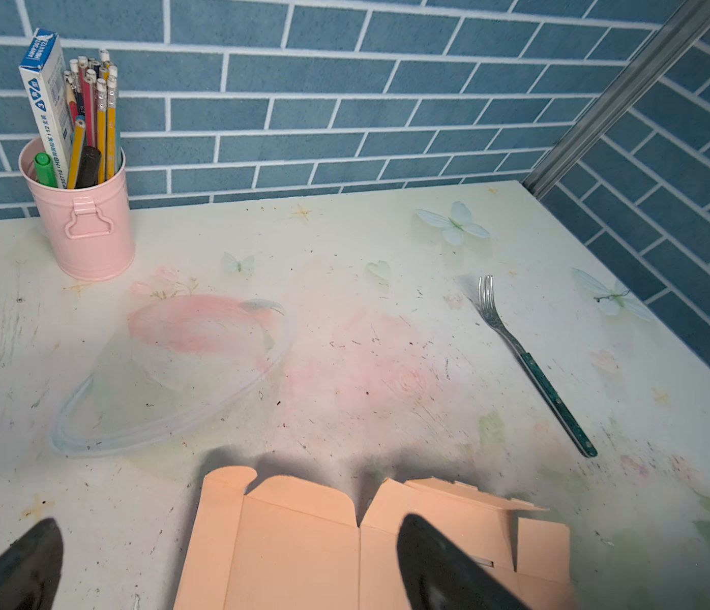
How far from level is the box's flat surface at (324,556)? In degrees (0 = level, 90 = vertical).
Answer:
1 degree
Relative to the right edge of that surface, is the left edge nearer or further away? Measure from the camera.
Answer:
nearer
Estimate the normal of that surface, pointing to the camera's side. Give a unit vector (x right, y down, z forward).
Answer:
(0.39, -0.59, -0.70)
